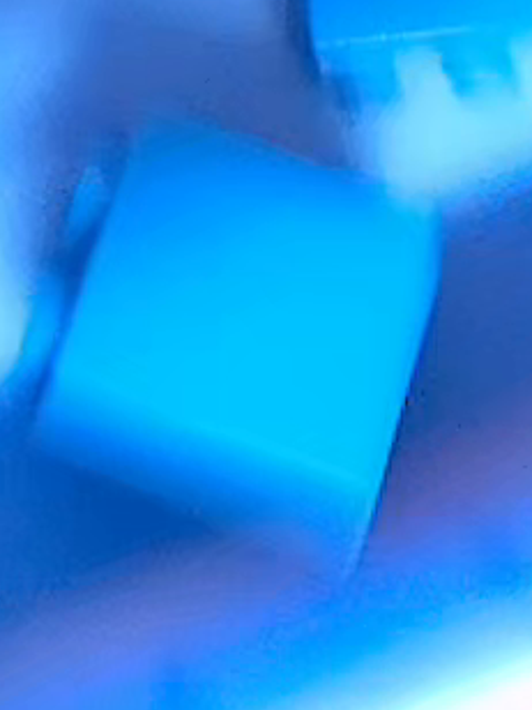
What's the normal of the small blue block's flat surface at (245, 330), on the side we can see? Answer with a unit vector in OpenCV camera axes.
x=0.11, y=0.17, z=-0.98
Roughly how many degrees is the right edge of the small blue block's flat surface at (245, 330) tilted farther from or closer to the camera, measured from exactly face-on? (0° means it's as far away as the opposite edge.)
Farther from the camera by 6°
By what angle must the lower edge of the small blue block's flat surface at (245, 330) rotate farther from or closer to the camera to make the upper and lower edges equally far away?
Turn it closer to the camera by 9°
